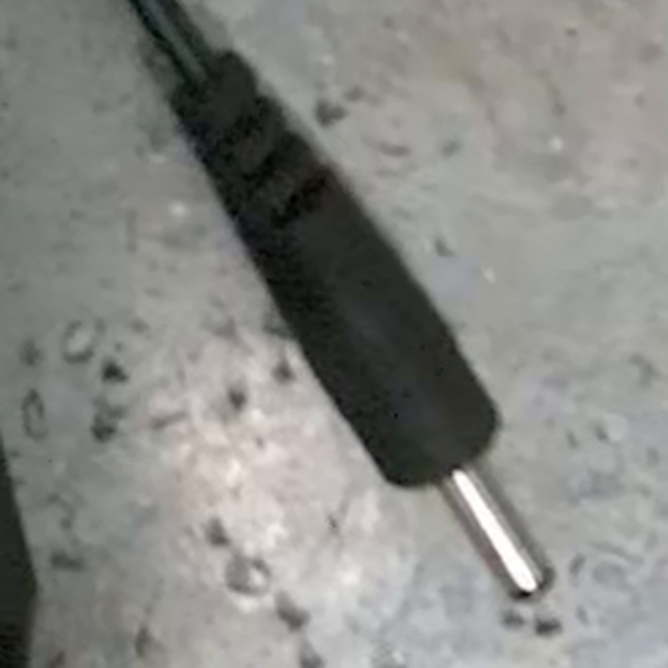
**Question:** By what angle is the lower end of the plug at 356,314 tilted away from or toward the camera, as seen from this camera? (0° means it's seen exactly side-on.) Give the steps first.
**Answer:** Ends: lower 535,596; upper 197,64
Axis, upper to lower (right, down, forward): (0.47, 0.73, 0.49)
Result: 30° away

